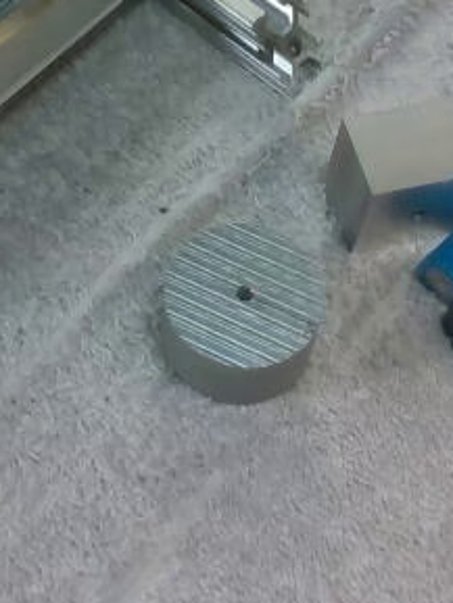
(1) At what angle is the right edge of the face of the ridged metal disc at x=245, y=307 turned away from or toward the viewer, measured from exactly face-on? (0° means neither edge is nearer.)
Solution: 6 degrees away.
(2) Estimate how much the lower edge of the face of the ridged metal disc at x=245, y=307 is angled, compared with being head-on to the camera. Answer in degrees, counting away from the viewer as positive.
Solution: -25
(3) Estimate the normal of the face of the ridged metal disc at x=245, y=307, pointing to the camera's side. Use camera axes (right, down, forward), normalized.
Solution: (0.08, -0.42, -0.90)
